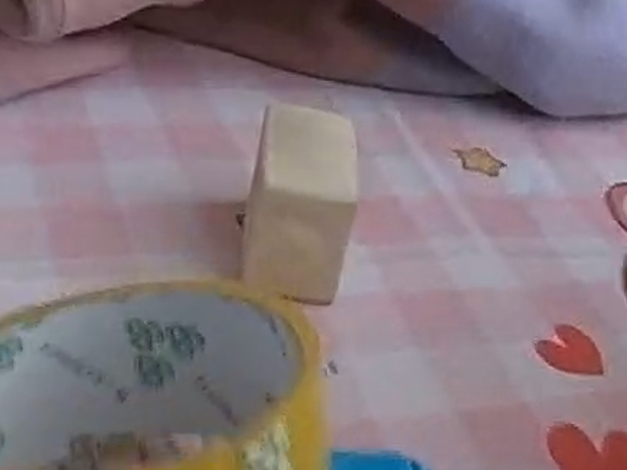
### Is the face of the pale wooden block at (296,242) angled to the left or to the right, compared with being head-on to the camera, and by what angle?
left by 1 degree

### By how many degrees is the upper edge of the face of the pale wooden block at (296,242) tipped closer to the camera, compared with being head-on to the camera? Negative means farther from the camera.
34

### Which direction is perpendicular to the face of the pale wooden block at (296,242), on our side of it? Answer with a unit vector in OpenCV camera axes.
x=0.01, y=0.55, z=-0.83

